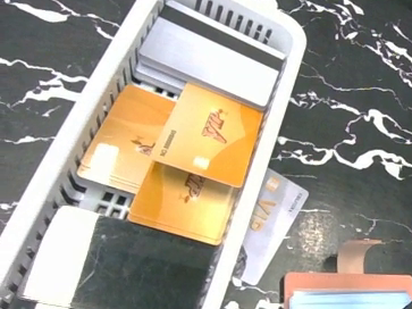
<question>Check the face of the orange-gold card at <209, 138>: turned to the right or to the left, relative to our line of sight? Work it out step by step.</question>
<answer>Normal (right, down, forward): x=0.24, y=-0.66, z=-0.71
Result: to the right</answer>
